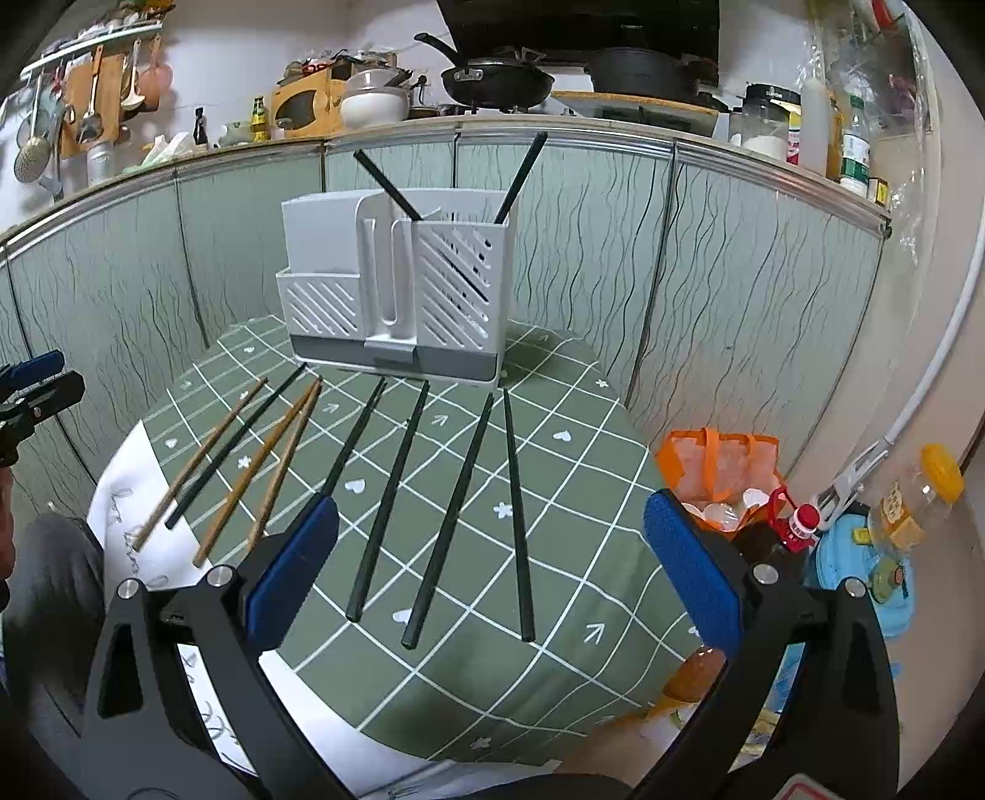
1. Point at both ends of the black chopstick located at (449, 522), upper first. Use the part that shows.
(492, 394) and (407, 648)
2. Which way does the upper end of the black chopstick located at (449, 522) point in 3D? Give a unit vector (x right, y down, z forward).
x=0.19, y=-0.58, z=0.79
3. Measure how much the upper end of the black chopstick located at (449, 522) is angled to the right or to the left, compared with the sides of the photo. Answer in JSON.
{"direction": "right", "degrees": 18}
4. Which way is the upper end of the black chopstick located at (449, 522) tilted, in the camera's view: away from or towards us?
Away.
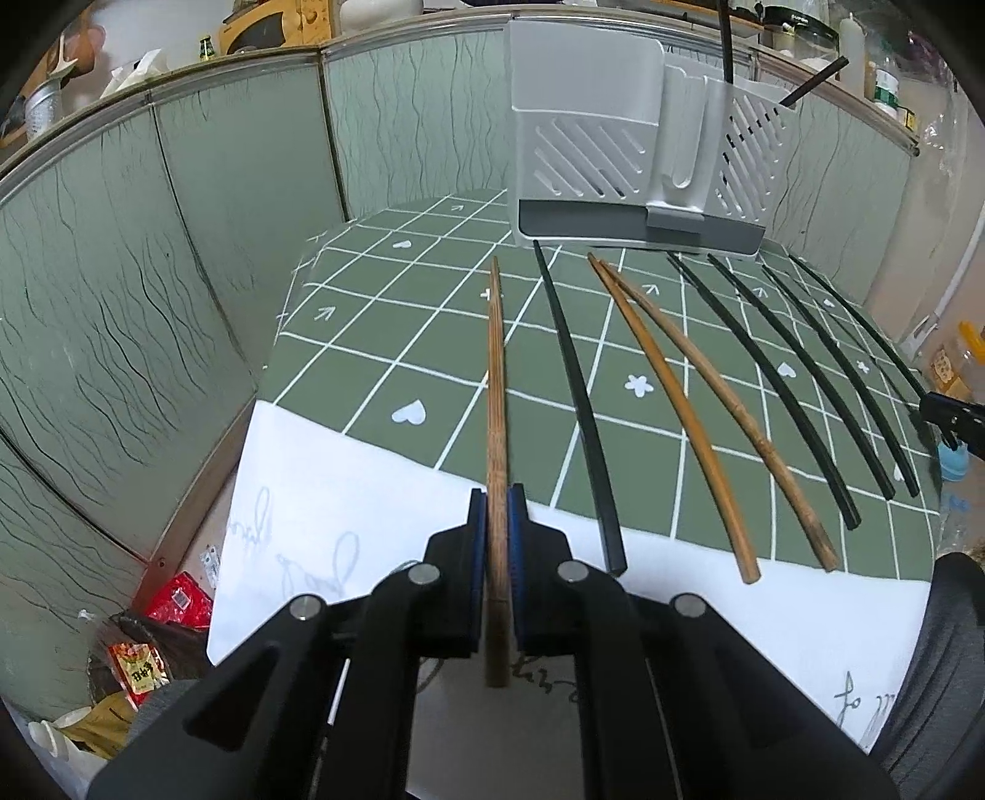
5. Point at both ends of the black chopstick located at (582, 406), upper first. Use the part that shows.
(534, 240) and (618, 575)
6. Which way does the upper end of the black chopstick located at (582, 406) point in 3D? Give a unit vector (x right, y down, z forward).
x=-0.04, y=-0.75, z=0.66
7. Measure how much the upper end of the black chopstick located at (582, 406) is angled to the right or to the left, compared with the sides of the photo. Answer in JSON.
{"direction": "left", "degrees": 14}
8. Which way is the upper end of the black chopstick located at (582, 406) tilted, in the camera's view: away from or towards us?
Away.
